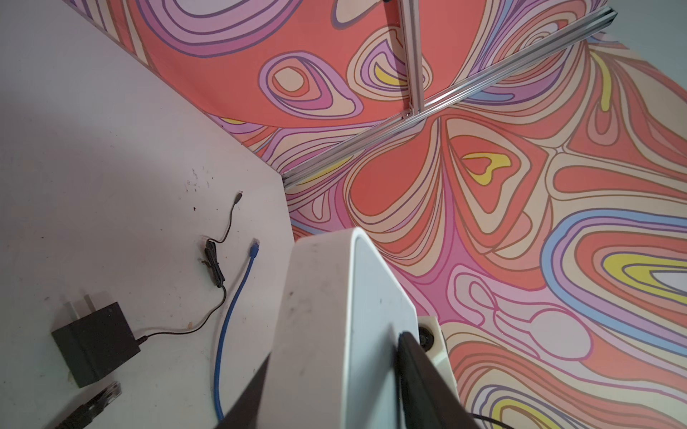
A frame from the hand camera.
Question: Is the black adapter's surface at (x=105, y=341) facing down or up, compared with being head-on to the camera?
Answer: up

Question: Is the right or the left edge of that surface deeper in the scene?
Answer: the right edge

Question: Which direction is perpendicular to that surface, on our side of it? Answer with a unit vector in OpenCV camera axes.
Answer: [0.89, -0.39, -0.26]

